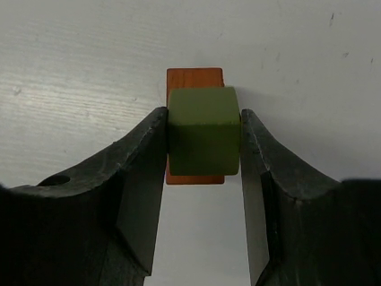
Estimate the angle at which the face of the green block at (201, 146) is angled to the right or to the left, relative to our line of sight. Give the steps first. Normal (right, down, forward): [-0.05, 0.60, -0.80]
Result: 2 deg left
